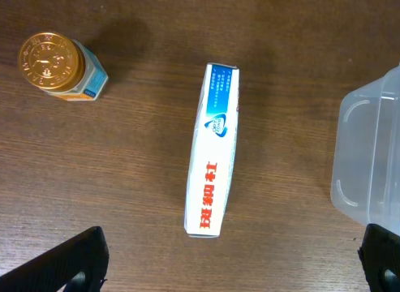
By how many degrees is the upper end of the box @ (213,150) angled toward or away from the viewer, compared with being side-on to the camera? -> 2 deg toward
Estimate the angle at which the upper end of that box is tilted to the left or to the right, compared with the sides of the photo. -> 8 deg right
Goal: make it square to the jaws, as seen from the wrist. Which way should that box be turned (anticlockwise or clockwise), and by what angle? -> turn it 8 deg anticlockwise
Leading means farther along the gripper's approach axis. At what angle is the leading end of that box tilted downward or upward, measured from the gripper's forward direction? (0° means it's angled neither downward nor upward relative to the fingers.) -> 65 deg up
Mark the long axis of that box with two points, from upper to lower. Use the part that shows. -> (225,65) and (201,237)
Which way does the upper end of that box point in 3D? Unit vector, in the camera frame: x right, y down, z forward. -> [0.13, -0.99, -0.03]
